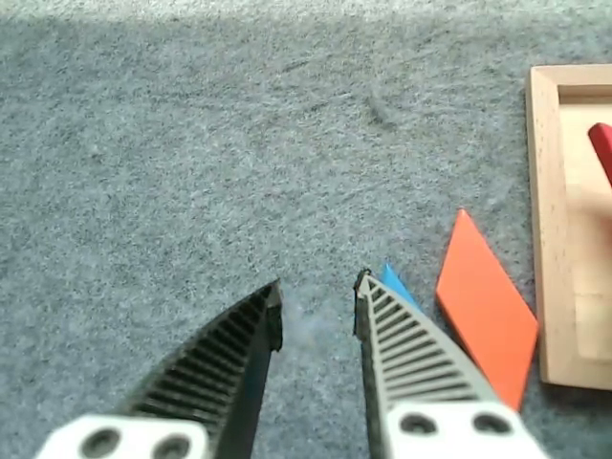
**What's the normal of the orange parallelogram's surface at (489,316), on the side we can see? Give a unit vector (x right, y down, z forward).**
[-0.19, -0.31, -0.93]

